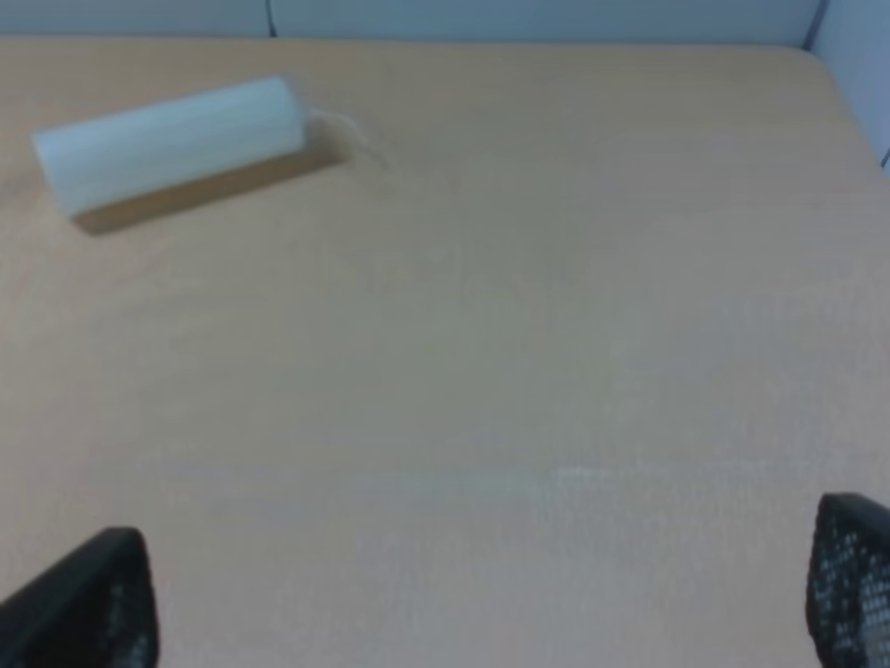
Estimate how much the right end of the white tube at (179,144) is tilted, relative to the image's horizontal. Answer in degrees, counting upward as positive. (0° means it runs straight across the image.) 15
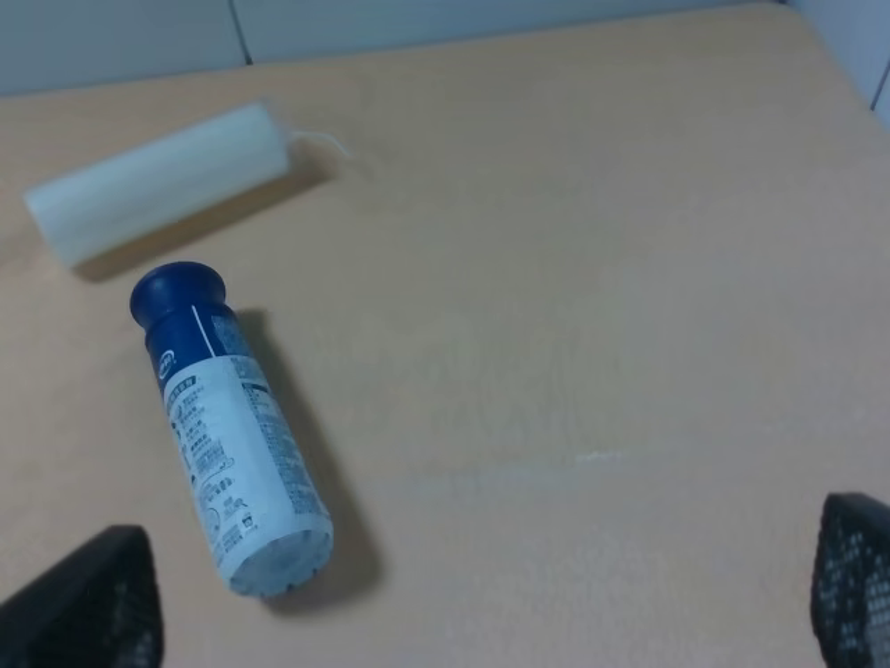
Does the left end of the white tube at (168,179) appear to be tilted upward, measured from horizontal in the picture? no
